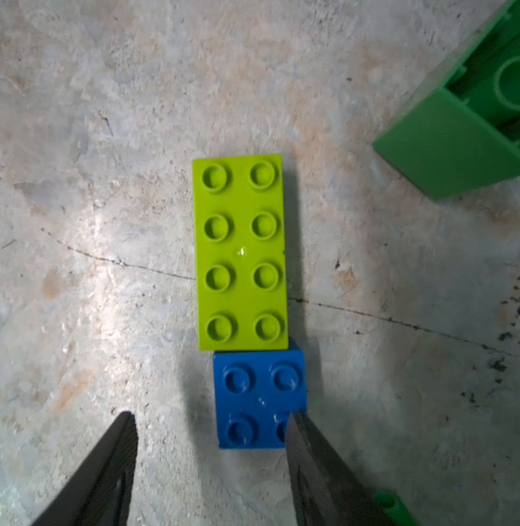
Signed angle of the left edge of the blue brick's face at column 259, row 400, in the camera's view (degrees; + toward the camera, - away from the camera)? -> 5
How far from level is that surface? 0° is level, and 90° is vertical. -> 3 deg
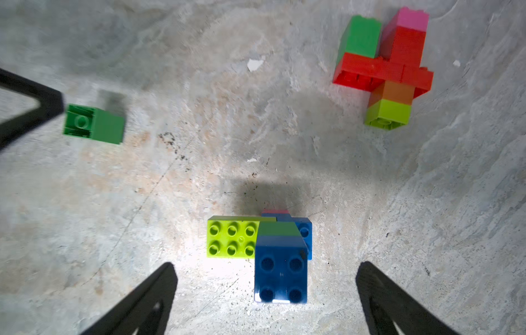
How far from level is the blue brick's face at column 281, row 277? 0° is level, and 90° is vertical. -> 4 deg
